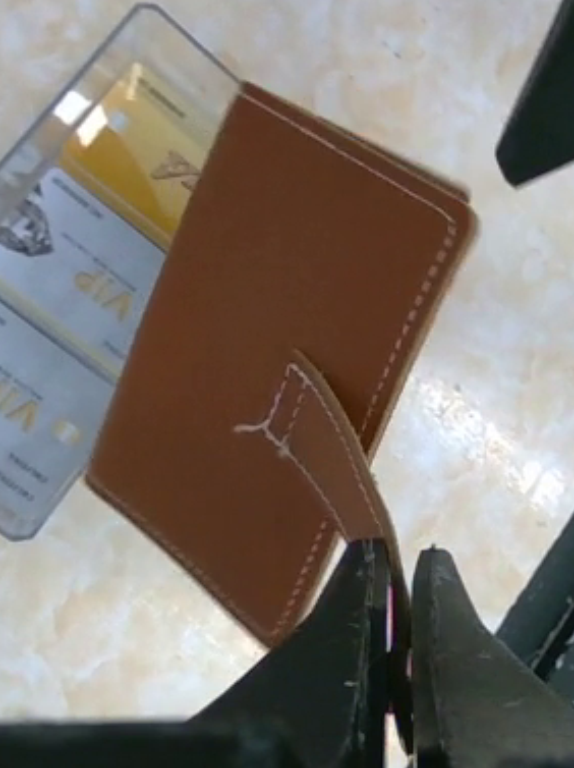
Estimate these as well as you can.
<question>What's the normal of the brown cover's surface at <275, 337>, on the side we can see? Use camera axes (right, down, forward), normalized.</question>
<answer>(-0.63, -0.01, -0.78)</answer>
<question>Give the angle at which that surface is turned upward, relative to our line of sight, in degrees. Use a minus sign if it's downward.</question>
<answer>4</answer>
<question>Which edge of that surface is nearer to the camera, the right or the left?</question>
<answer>The right edge</answer>
